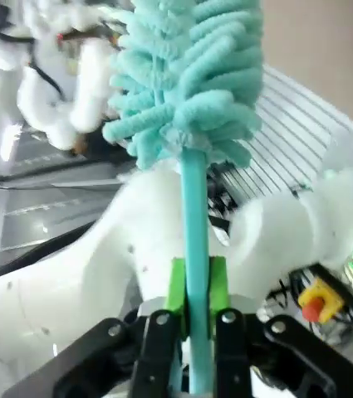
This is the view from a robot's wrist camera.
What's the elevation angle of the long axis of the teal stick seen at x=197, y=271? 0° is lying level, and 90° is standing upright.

8 deg.

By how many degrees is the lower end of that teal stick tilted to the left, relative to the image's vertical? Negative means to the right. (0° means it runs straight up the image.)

-3

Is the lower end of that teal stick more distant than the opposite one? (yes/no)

Yes.

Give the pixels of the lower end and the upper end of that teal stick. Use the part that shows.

x=202, y=393 and x=191, y=148

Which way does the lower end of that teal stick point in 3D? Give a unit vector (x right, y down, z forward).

x=0.05, y=0.99, z=0.10

